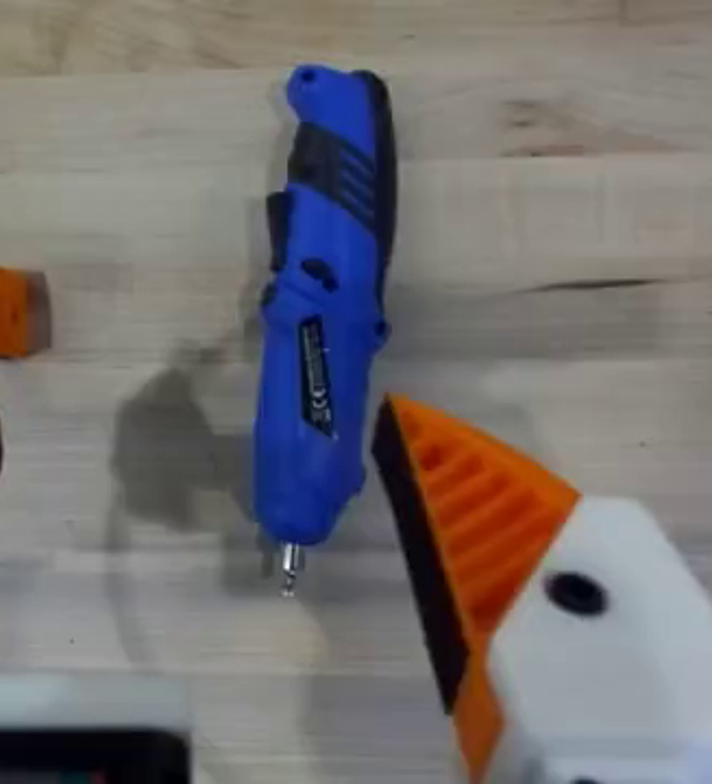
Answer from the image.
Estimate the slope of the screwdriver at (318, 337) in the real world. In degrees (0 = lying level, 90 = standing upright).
3 deg
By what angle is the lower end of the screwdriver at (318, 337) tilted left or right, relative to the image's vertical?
left by 7 deg
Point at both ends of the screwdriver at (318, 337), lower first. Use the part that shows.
(286, 593) and (351, 67)
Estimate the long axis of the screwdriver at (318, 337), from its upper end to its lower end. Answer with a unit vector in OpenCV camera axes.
x=-0.12, y=0.99, z=-0.04
